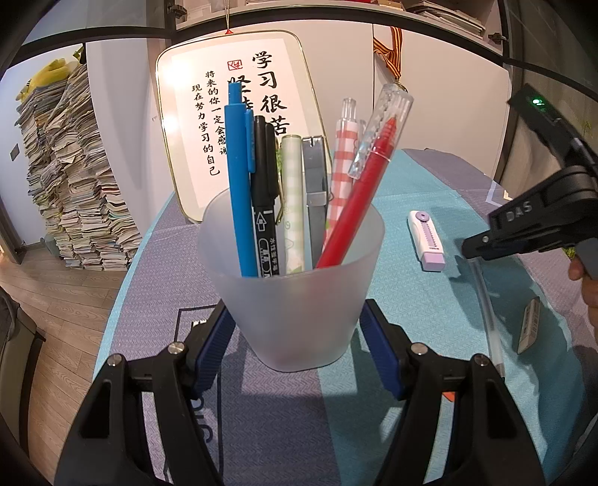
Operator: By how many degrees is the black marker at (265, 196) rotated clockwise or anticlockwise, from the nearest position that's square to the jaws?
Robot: 0 degrees
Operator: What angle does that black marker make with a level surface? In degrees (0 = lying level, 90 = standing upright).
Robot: 63 degrees
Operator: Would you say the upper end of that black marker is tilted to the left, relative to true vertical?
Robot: no
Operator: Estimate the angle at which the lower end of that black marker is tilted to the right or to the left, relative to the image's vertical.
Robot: 1 degree to the right
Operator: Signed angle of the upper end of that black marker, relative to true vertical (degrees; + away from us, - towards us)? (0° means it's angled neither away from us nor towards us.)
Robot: 26
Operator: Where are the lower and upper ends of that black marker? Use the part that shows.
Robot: (267, 277) and (265, 115)
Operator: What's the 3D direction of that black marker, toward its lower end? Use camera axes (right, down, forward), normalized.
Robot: x=-0.01, y=0.96, z=0.26
